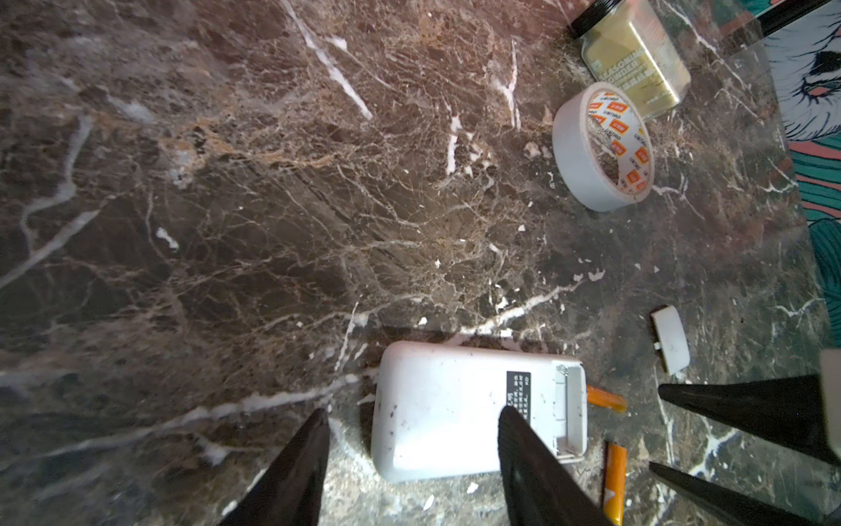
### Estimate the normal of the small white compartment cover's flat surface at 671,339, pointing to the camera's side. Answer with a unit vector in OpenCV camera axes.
[0.37, -0.13, -0.92]

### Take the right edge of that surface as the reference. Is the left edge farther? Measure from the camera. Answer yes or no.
No

